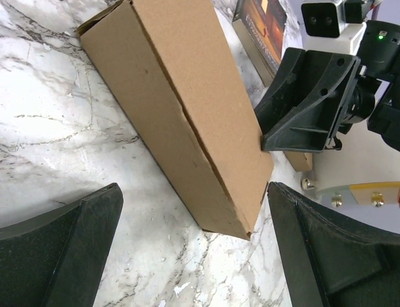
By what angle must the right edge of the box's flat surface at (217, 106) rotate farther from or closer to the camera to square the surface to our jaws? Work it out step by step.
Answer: Normal (right, down, forward): (0.81, -0.10, -0.57)
Line between the fingertips: (1.00, -0.01, -0.02)
Result: Turn it closer to the camera by 56 deg
